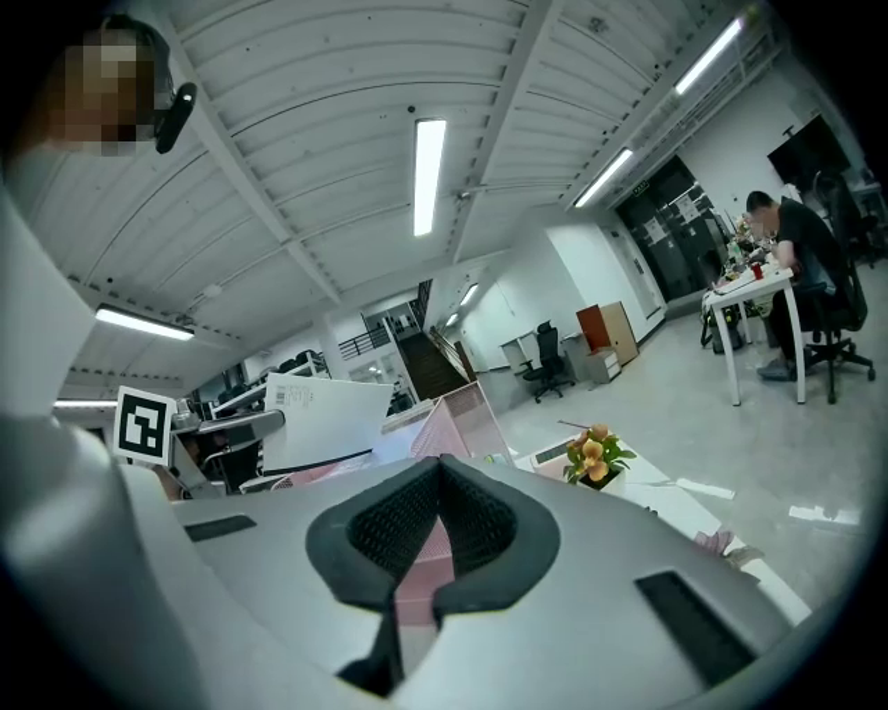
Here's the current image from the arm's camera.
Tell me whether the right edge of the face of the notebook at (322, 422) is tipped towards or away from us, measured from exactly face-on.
away
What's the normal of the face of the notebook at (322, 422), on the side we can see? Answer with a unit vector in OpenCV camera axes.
[0.77, -0.01, -0.63]
